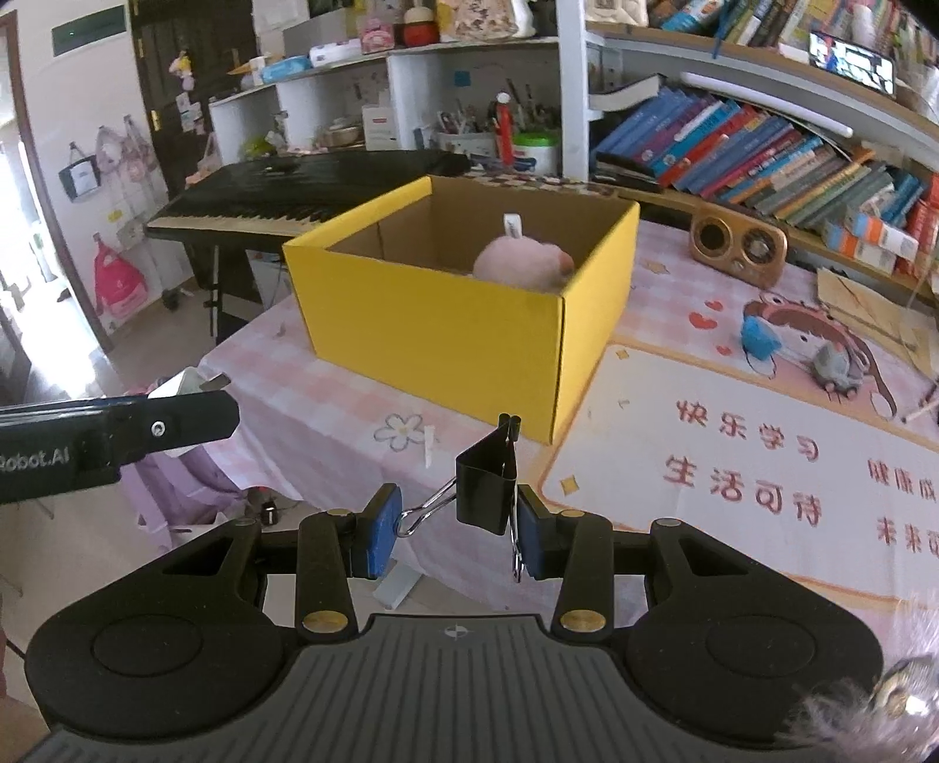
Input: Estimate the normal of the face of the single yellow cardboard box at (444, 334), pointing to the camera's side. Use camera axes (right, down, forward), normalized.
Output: (-0.50, 0.59, -0.64)
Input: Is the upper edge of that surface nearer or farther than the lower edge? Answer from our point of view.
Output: Nearer.
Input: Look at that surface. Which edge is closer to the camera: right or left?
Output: Right.
